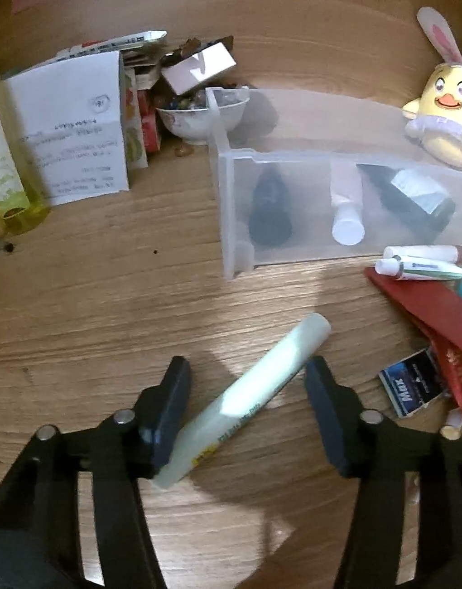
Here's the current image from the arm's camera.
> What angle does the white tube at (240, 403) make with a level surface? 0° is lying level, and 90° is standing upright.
3 deg
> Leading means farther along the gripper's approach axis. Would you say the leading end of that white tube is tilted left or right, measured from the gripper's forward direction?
Right
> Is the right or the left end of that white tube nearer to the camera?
Left
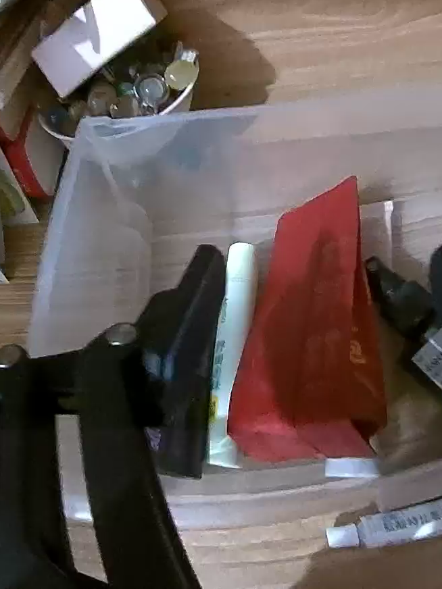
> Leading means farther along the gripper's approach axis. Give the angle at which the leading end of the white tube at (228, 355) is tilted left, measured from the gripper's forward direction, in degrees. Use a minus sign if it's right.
-4
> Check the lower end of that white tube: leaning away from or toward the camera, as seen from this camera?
Toward
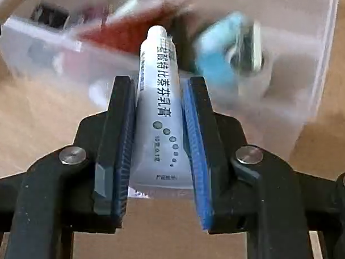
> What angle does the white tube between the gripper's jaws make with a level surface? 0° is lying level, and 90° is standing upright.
4 deg
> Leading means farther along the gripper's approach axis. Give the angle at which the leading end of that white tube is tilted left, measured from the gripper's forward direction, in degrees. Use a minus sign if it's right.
0
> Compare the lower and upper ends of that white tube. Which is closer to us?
Lower
